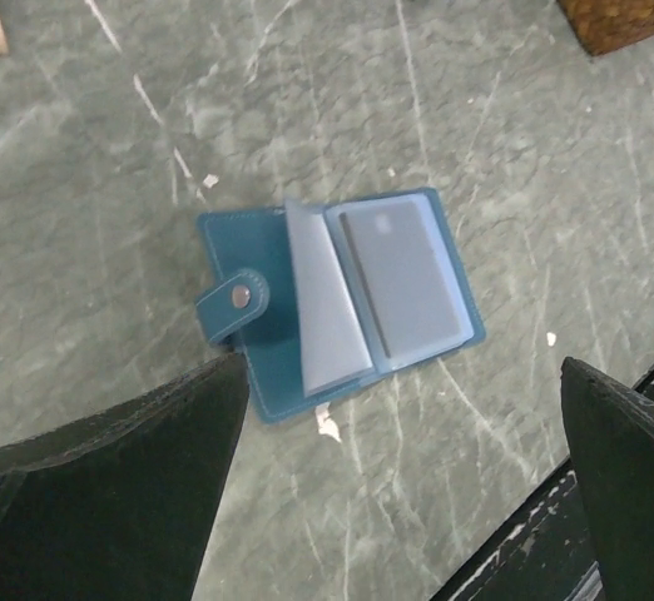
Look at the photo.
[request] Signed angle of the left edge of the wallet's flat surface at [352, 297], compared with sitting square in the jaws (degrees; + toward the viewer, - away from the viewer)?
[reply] 35
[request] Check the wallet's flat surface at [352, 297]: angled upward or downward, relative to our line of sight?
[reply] up
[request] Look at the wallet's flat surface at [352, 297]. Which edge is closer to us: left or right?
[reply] left
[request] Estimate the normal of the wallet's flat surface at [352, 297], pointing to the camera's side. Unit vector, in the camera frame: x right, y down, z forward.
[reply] x=0.43, y=-0.29, z=-0.85
